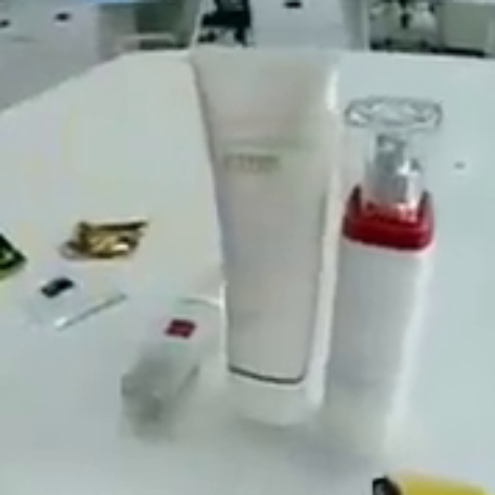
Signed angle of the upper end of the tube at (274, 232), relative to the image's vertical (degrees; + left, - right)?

2

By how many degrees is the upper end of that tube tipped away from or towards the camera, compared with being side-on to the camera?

Towards by 27 degrees.

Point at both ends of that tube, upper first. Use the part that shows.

(260, 41) and (270, 424)

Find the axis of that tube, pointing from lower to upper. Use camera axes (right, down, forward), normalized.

x=-0.04, y=-0.90, z=-0.43

